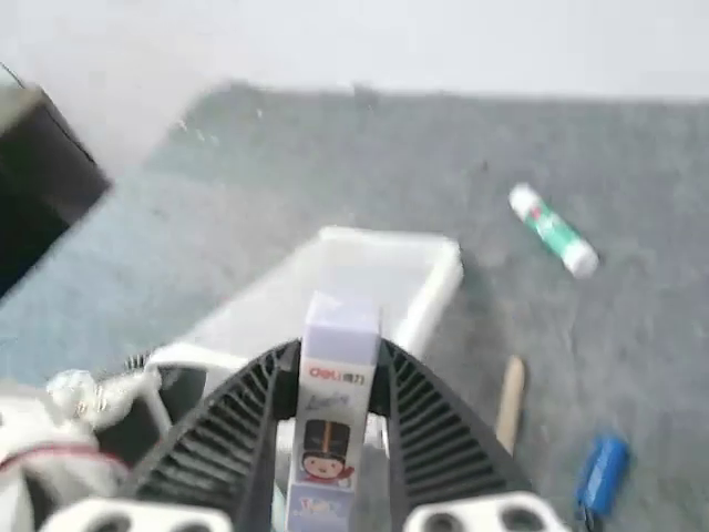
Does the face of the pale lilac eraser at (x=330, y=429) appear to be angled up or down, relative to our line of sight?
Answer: Down
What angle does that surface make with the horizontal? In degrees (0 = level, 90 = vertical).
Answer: 66 deg
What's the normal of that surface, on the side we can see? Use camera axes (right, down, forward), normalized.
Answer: [-0.06, 0.37, -0.93]
